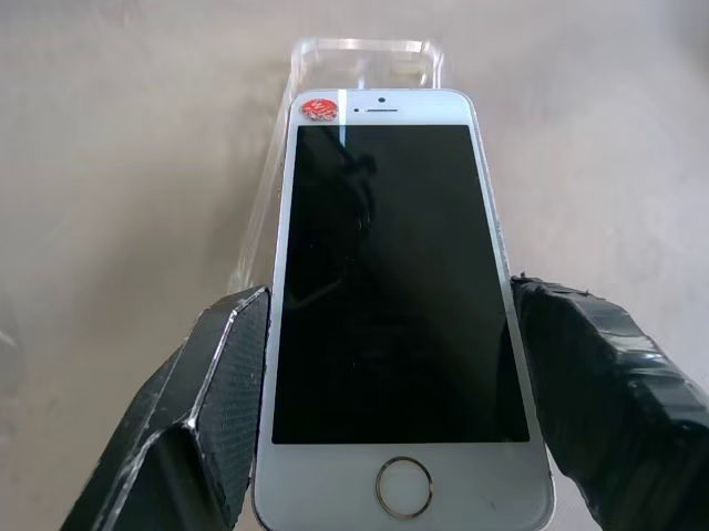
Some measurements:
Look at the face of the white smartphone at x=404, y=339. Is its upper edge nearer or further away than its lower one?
further away
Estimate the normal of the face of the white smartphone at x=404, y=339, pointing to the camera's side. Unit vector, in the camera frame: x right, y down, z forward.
[-0.02, -0.54, -0.84]
